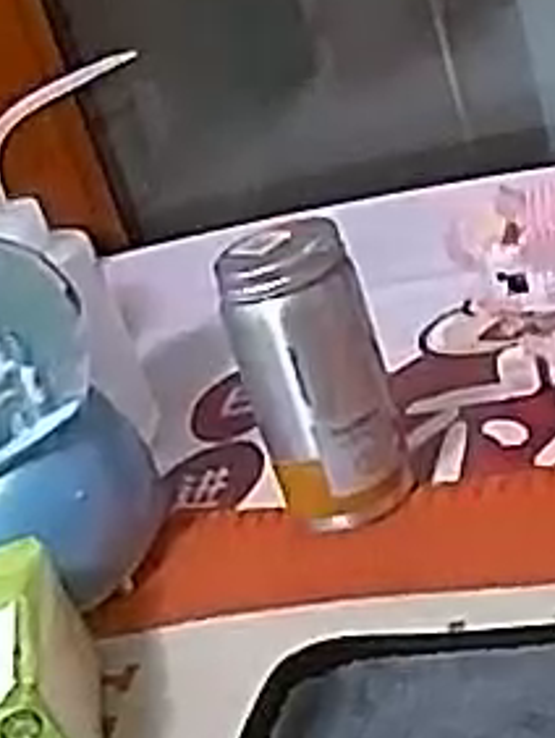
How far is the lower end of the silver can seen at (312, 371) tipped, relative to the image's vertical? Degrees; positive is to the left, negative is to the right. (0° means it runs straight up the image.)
-18
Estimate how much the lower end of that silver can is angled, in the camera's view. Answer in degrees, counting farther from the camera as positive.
20
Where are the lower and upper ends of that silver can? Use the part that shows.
(363, 522) and (264, 220)
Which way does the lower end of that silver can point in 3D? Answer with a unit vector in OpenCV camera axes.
(0.32, 0.89, 0.32)
